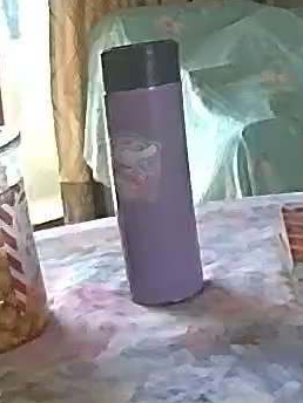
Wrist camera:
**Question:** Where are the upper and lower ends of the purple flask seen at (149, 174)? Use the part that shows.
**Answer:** (138, 42) and (168, 306)

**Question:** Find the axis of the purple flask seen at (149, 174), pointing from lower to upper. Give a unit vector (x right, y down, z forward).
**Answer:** [-0.14, -0.98, -0.16]

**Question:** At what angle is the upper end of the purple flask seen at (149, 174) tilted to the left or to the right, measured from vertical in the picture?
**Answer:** To the left by 7 deg

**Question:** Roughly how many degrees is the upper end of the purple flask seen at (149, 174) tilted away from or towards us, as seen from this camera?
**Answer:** Towards us by 7 deg

